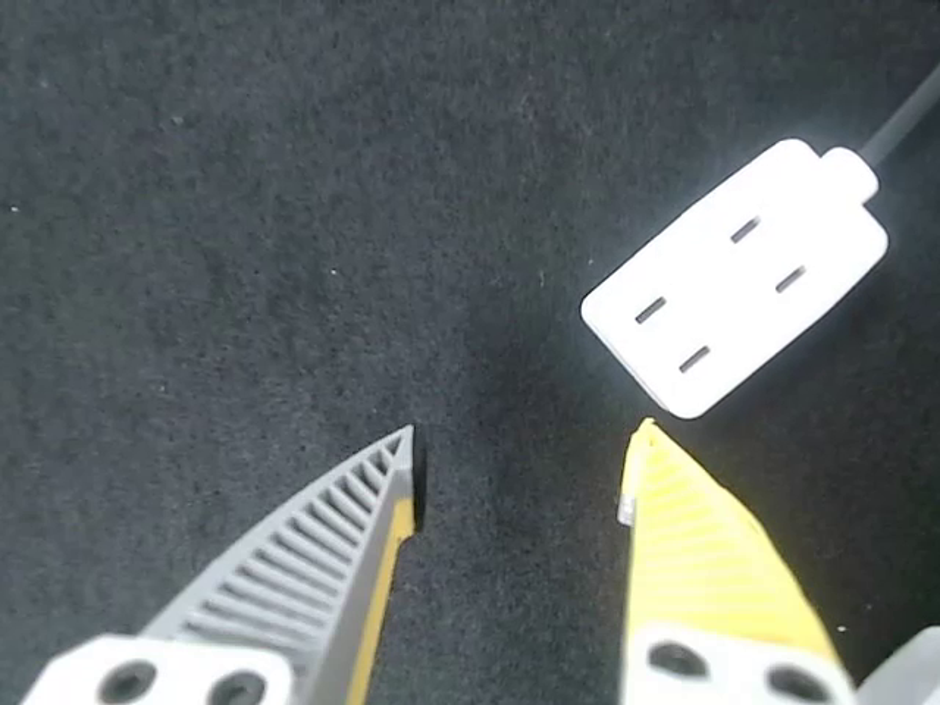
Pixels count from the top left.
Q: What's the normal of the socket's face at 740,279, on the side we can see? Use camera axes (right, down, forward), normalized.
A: [-0.06, 0.06, -1.00]
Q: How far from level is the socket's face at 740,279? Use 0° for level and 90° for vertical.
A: 2°.
